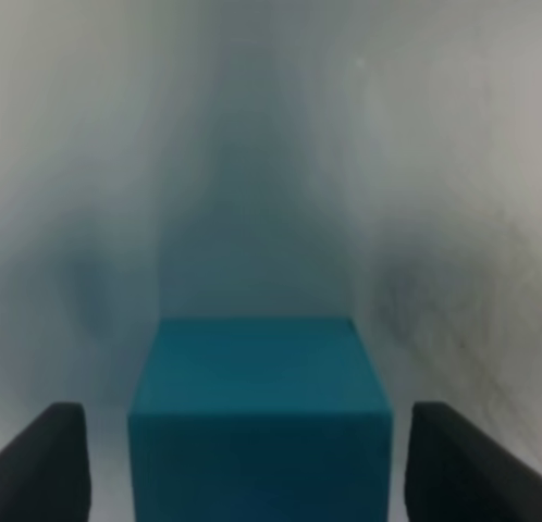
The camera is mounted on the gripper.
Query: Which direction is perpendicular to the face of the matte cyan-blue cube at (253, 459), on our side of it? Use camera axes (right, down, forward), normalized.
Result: [0.05, 0.24, -0.97]
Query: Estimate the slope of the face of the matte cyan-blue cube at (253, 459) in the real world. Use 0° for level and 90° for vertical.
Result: 2 degrees
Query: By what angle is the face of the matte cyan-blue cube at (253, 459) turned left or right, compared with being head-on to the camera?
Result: 1 degree right
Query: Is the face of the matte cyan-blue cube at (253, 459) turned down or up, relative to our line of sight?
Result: down
